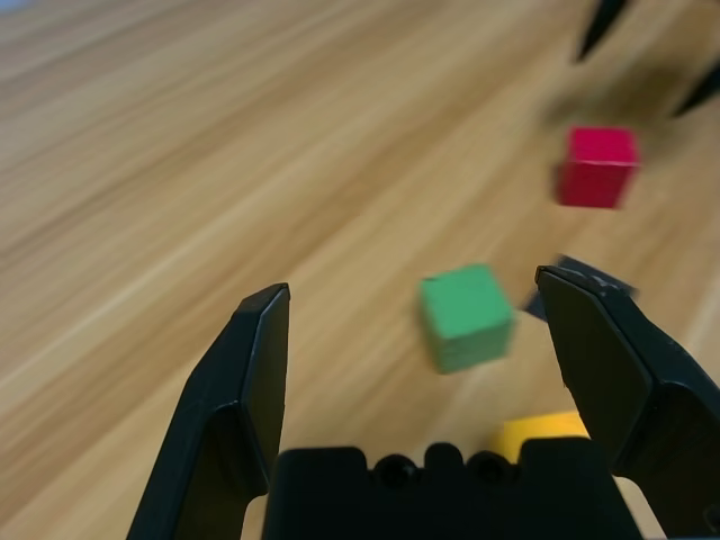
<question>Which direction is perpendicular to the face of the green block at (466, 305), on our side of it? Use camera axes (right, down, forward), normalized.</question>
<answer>[-0.11, -0.62, -0.78]</answer>
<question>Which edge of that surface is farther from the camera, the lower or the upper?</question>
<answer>Upper</answer>
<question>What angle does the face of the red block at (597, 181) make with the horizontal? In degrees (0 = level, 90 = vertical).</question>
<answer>85°</answer>
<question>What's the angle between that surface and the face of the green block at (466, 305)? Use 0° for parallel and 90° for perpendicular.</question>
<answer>85°</answer>
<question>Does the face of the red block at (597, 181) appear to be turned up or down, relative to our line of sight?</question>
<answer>Down</answer>
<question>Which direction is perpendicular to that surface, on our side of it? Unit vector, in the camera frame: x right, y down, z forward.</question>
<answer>[-0.26, 0.72, -0.65]</answer>
